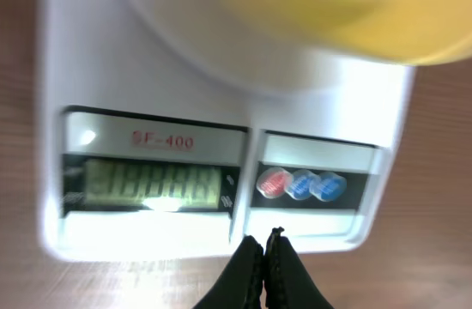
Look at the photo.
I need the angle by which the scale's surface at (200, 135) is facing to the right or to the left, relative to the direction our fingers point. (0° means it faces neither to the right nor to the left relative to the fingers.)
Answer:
20° right
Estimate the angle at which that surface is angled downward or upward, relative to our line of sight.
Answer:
13° down
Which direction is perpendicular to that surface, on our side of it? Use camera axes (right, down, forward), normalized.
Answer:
x=0.23, y=0.29, z=-0.93
